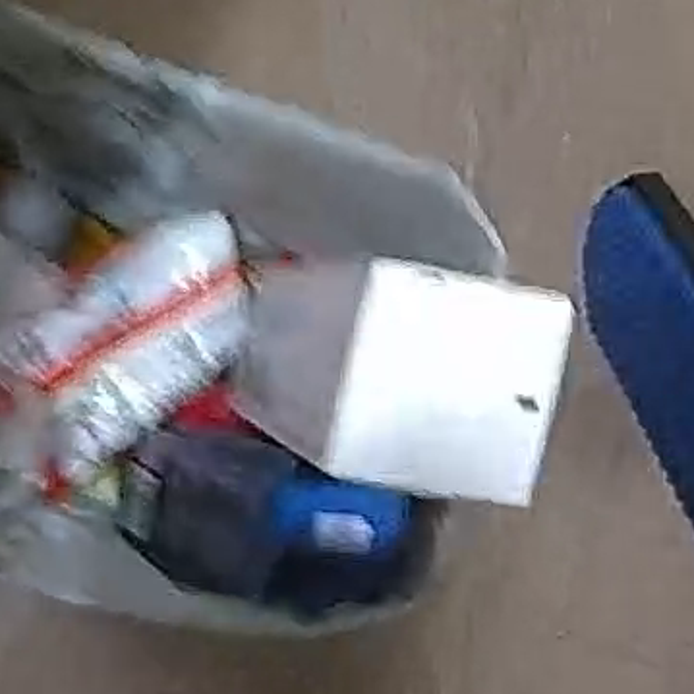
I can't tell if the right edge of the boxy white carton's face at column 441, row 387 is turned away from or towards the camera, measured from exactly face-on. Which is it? away from the camera
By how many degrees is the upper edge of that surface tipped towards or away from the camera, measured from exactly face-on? towards the camera by 5 deg
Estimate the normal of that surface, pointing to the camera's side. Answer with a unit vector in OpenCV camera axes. (0.16, 0.05, -0.98)
